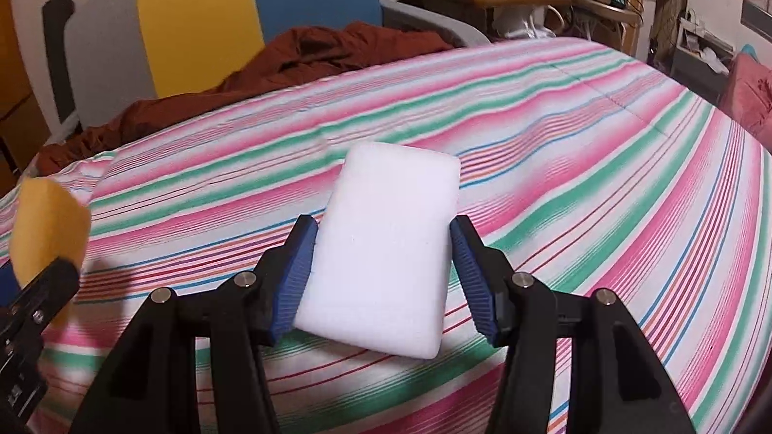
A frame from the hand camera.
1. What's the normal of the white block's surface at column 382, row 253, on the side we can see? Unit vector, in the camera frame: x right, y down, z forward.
[0.02, -0.49, -0.87]
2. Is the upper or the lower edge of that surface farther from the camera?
upper
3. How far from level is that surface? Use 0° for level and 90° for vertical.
13 degrees
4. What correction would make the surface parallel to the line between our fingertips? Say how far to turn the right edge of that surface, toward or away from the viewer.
0 degrees
